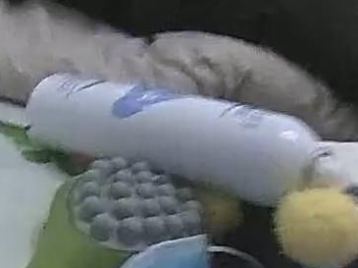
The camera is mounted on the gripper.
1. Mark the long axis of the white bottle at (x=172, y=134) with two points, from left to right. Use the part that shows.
(x=28, y=105) and (x=315, y=172)
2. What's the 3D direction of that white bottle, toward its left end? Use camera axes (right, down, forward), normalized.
x=-0.84, y=-0.20, z=0.50
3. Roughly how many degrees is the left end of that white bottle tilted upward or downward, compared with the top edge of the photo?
13° up.
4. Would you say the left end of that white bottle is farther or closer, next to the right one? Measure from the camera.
Farther.
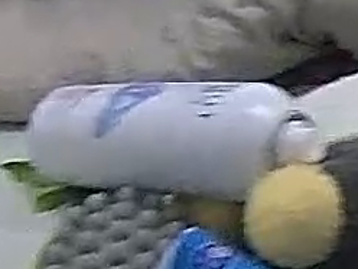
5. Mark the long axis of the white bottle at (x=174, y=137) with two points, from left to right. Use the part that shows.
(x=26, y=144) and (x=324, y=136)
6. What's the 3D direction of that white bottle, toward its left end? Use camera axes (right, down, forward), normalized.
x=-0.69, y=-0.02, z=0.73
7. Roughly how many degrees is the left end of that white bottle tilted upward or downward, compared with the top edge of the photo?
2° down.
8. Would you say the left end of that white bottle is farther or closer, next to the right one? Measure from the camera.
Farther.
